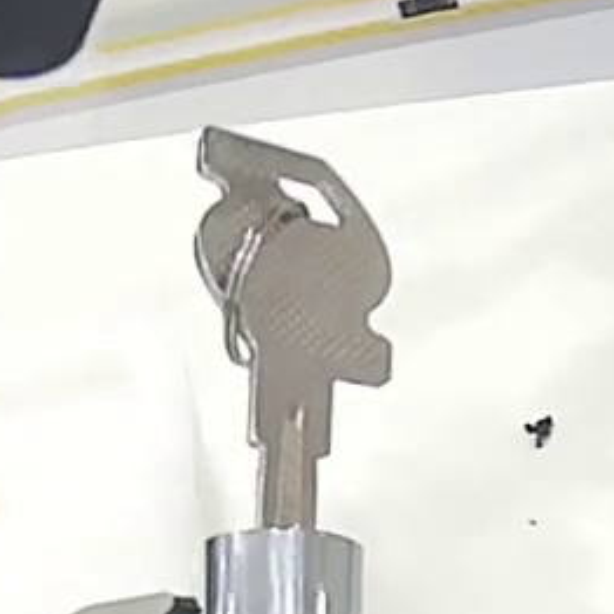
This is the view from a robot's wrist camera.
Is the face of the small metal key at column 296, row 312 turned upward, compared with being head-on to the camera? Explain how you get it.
Normal (right, down, forward): (0.37, -0.30, -0.88)
Result: yes
